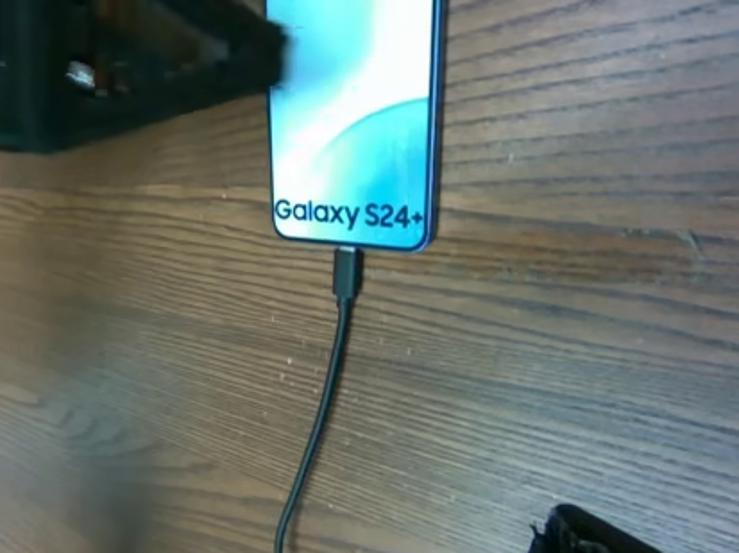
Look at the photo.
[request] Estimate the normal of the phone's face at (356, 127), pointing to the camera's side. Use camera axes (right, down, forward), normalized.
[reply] x=-0.46, y=0.21, z=-0.86
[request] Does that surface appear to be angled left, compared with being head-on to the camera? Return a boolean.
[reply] True
